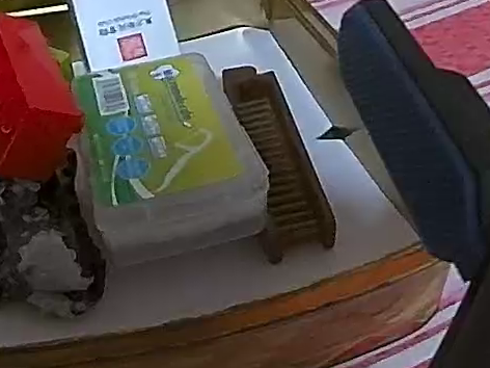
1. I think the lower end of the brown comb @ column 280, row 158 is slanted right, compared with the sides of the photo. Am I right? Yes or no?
yes
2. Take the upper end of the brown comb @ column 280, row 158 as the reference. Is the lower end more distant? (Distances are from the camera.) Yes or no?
no
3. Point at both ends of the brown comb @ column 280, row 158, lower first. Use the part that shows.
column 313, row 253 and column 246, row 62
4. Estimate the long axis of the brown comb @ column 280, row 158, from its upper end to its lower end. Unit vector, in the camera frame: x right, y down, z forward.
[0.20, 0.72, -0.66]
